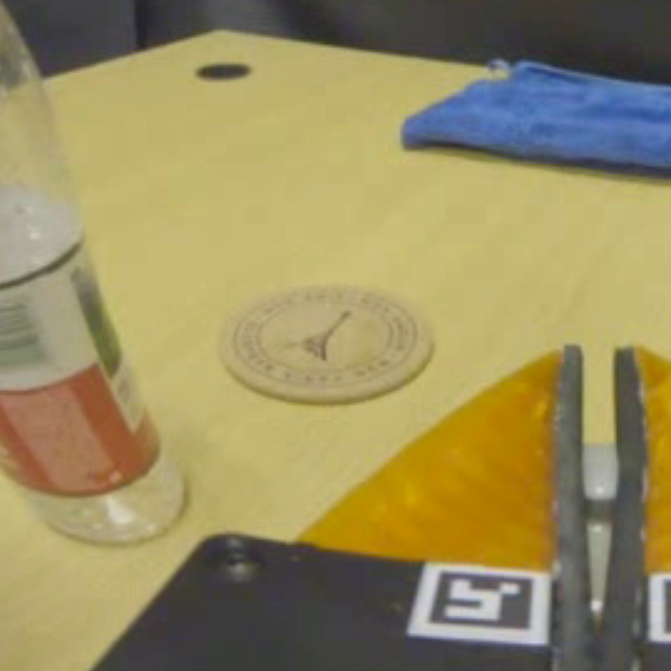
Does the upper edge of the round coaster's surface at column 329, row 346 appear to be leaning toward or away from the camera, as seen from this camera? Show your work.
Normal (right, down, forward): x=-0.12, y=-0.79, z=-0.60
Result: Away.
